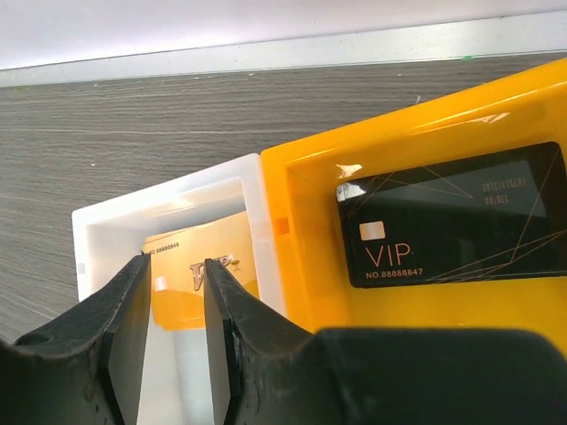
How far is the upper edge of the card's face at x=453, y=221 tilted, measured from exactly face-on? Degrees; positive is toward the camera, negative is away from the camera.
-3
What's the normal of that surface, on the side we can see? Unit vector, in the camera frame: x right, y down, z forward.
[-0.28, -0.08, -0.96]
